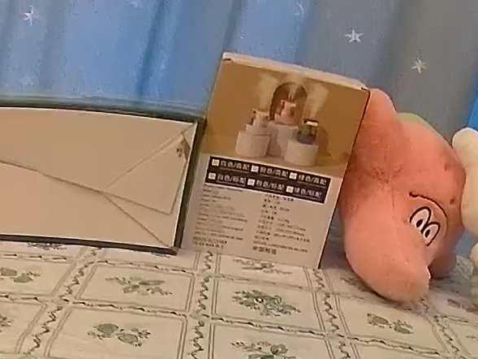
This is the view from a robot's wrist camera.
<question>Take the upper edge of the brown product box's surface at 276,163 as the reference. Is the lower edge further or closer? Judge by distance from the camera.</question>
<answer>Further</answer>
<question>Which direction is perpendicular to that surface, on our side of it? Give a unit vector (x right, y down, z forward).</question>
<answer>[0.02, 0.17, -0.98]</answer>
